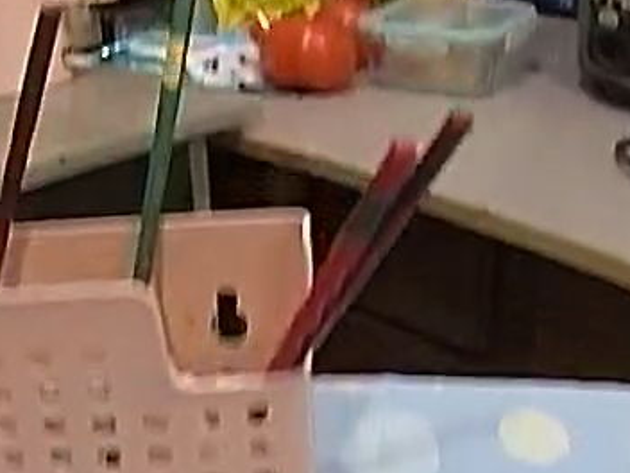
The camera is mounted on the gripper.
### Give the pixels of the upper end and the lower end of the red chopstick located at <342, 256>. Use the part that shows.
<407, 138> and <276, 375>

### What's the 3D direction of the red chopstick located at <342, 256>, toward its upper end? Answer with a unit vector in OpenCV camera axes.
(0.34, -0.65, -0.67)

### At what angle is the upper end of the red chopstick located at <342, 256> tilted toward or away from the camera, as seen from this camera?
Toward the camera by 43°

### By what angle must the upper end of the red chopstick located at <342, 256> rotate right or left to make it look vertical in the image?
Turn it left by 29°

